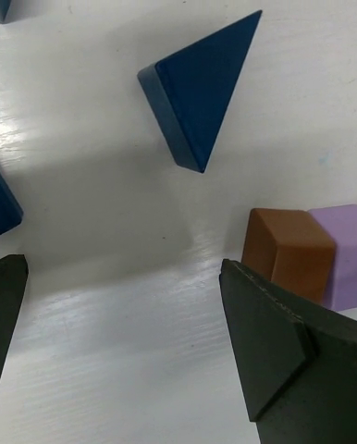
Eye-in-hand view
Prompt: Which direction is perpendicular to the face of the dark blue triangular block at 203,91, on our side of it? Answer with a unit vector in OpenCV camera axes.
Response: [0.32, 0.28, -0.91]

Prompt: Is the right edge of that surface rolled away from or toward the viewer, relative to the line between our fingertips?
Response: Away

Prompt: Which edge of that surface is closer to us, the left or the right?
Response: Left

